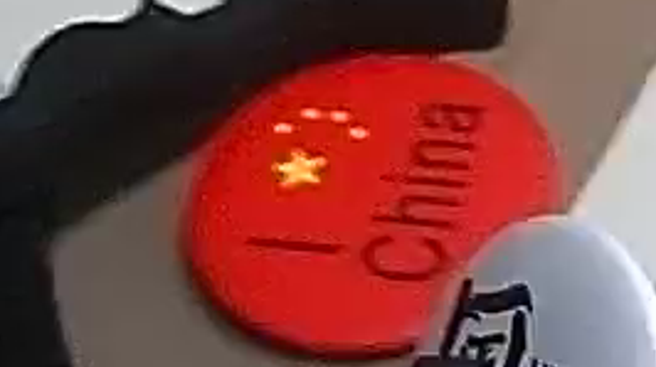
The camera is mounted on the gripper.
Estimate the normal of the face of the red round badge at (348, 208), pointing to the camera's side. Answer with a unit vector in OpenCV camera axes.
(-0.19, -0.62, -0.76)
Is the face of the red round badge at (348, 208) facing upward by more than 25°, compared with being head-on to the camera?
Yep.
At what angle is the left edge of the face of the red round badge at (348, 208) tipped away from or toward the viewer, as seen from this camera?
Away by 13°.
